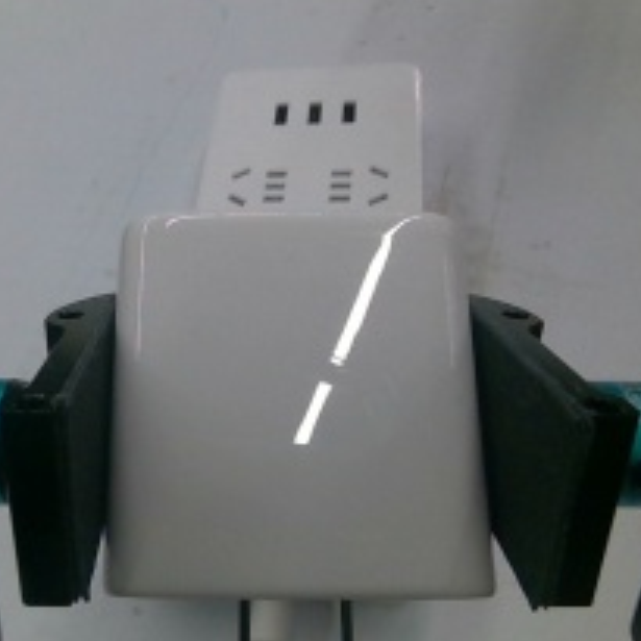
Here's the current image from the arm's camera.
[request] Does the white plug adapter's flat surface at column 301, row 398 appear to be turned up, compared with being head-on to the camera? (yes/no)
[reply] Yes.
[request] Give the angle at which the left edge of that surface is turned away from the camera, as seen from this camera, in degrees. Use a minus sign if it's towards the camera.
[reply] -4
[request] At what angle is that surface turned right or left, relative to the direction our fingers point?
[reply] Left by 2°.
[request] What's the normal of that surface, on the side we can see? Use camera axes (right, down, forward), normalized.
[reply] x=0.10, y=-0.31, z=-0.95
